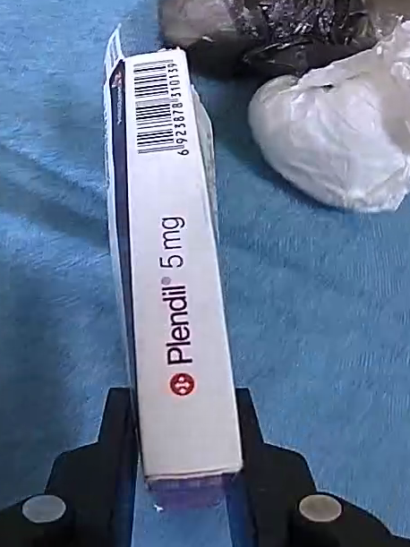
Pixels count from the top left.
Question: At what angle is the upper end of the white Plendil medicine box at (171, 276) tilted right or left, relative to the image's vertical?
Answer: left by 5 deg

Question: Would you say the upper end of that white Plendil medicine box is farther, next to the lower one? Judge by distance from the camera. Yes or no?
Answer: yes

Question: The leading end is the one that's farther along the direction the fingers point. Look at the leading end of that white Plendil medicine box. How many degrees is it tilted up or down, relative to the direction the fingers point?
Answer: up by 49 deg

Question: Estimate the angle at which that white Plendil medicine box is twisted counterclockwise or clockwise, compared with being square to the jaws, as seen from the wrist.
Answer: counterclockwise by 6 deg

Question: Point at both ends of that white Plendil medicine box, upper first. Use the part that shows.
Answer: (150, 51) and (192, 501)

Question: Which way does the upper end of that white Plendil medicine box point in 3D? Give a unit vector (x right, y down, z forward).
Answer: [-0.11, -0.90, 0.42]

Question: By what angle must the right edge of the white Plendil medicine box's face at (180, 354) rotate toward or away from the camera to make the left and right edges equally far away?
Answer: turn it toward the camera by 1 deg

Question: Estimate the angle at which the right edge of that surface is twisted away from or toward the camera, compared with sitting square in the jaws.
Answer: toward by 1 deg

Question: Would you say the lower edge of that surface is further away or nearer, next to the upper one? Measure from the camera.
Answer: nearer

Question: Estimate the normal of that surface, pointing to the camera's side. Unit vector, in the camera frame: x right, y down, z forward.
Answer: [0.05, -0.38, -0.92]

